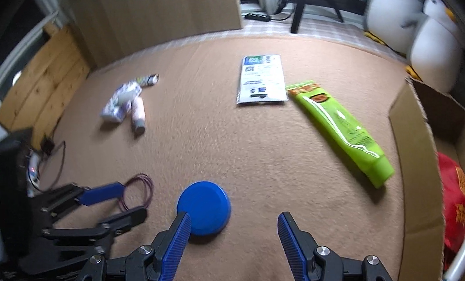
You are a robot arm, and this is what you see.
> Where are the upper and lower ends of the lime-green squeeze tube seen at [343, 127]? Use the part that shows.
[293, 78] and [384, 182]
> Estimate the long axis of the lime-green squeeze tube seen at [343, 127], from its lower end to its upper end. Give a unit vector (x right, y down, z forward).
x=-0.32, y=-0.69, z=0.65
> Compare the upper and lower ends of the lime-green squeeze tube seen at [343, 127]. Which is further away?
upper
